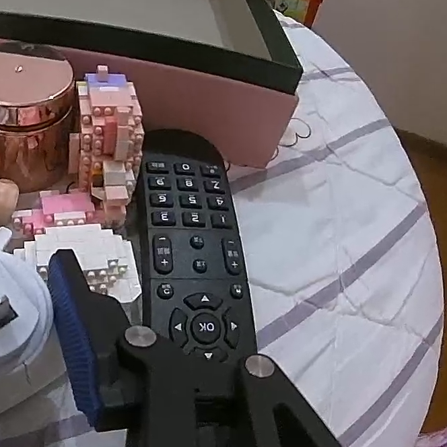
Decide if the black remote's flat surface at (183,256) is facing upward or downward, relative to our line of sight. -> Upward.
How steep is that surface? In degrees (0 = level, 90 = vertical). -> 1 deg.
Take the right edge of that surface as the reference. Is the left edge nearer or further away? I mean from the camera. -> Nearer.
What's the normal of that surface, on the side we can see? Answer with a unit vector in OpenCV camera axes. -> x=0.37, y=-0.56, z=-0.74
